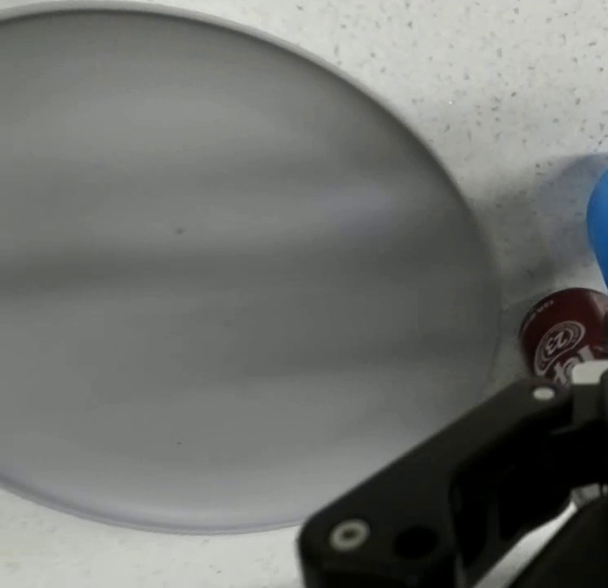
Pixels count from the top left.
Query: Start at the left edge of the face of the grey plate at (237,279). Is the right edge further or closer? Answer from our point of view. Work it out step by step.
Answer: Normal (right, down, forward): (-0.13, 0.51, -0.85)
Result: closer
